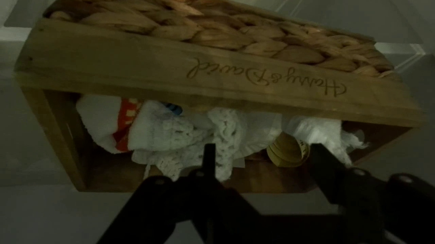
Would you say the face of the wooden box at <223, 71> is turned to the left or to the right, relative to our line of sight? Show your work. Normal (right, down, forward): [0.30, -0.54, -0.79]
Result: right
